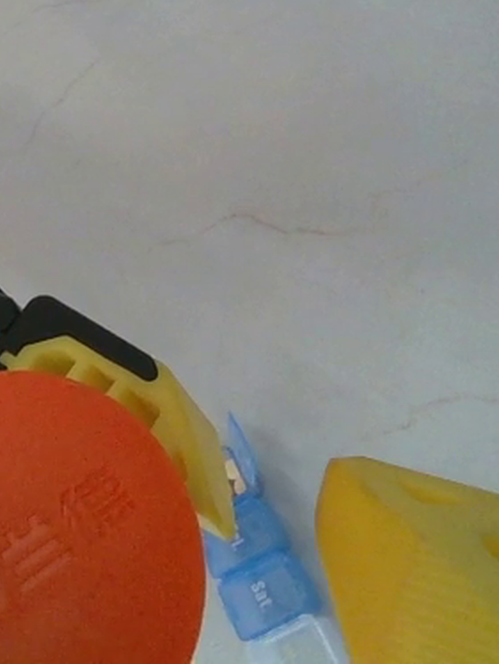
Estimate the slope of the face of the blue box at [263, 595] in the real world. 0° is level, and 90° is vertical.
14 degrees

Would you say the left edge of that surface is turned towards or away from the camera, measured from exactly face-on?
Away from the camera

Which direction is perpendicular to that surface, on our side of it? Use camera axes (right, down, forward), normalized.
[-0.22, -0.39, -0.89]

